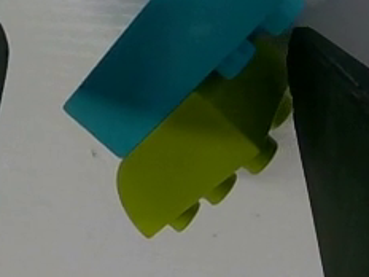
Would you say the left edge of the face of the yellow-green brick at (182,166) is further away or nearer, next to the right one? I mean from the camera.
further away

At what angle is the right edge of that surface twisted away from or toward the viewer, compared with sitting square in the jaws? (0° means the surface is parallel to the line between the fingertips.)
toward the viewer by 17 degrees

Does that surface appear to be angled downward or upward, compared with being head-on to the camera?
downward

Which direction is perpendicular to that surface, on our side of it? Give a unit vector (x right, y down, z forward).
(-0.28, 0.63, -0.72)

